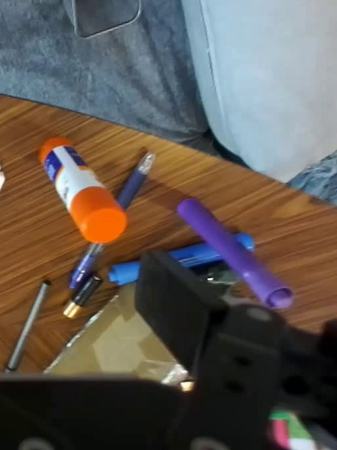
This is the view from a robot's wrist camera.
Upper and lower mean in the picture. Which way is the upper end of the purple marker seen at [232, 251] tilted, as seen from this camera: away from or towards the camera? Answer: away from the camera
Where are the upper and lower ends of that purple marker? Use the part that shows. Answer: [183, 200] and [286, 308]
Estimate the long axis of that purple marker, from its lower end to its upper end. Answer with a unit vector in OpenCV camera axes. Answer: (-0.42, -0.57, 0.71)
